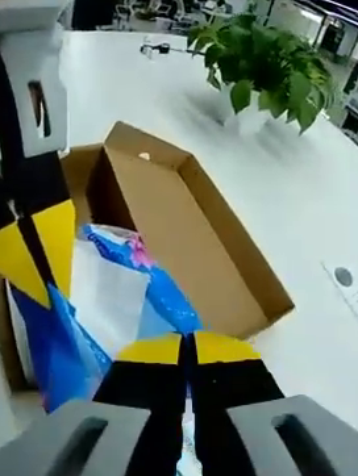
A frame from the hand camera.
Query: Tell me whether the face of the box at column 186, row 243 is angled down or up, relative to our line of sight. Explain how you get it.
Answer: Normal (right, down, forward): [0.61, -0.63, -0.48]
Result: Up
